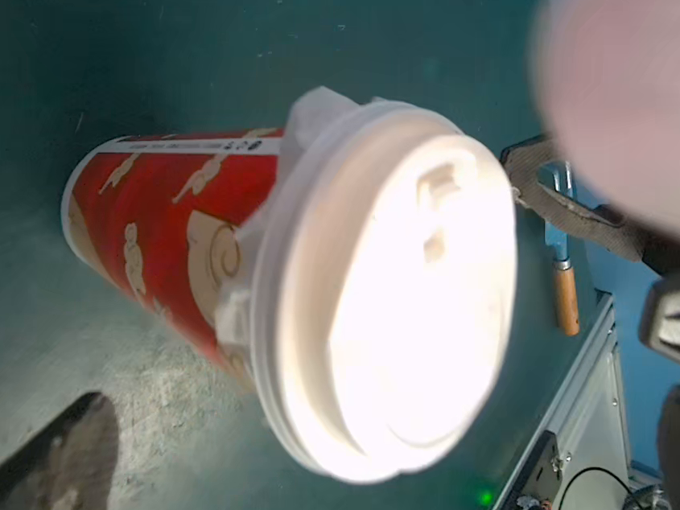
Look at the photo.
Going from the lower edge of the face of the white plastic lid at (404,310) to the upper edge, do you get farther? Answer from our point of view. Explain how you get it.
Normal (right, down, forward): x=0.63, y=0.30, z=-0.72
Result: no

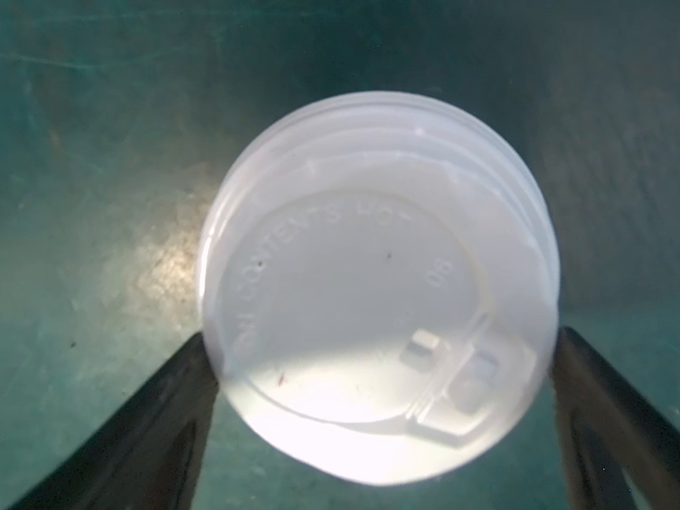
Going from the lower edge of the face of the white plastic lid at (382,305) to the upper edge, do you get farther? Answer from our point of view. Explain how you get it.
Normal (right, down, forward): x=-0.10, y=0.39, z=-0.91
Result: no

